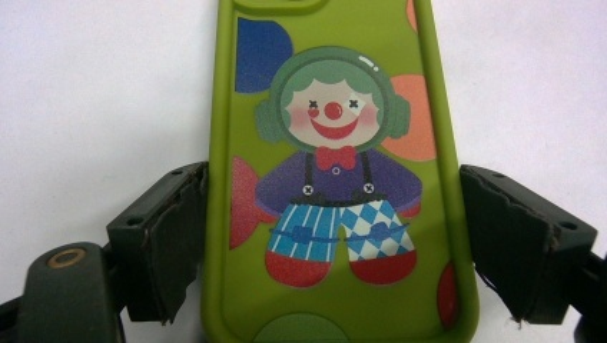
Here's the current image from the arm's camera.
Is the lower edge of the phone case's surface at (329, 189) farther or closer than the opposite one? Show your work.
Normal (right, down, forward): (0.00, -0.26, -0.96)
Result: Closer.

